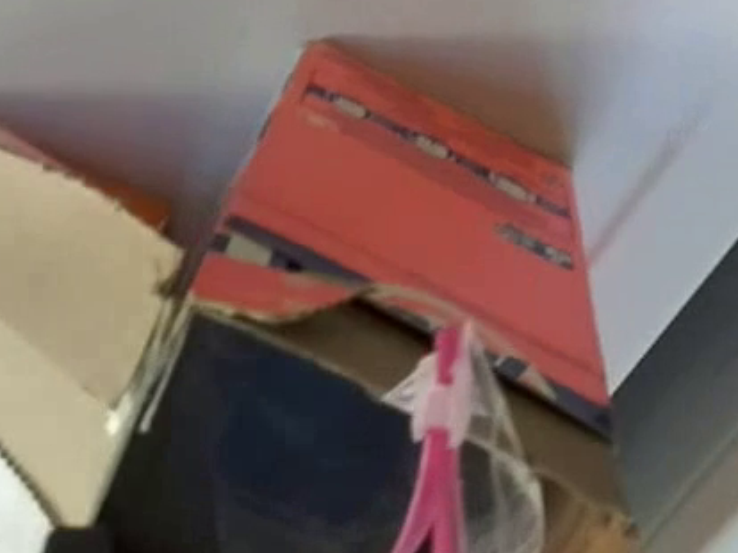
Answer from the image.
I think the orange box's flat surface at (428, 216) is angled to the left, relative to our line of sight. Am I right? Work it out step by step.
Normal (right, down, forward): x=0.47, y=-0.80, z=-0.37
Result: Nope

